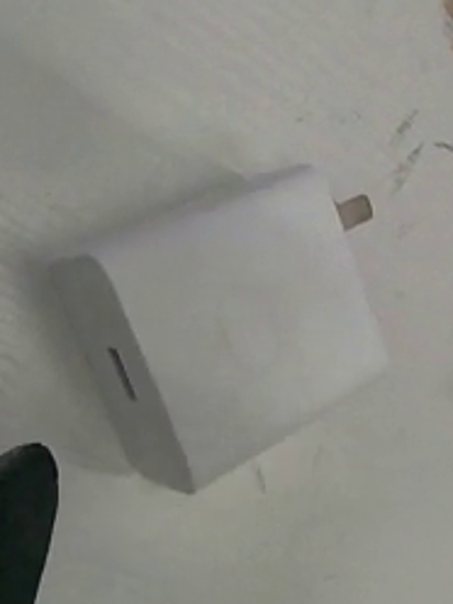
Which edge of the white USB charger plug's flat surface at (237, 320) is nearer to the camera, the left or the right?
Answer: Left
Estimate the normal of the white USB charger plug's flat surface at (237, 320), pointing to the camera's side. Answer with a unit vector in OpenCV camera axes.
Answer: x=0.47, y=-0.03, z=-0.88
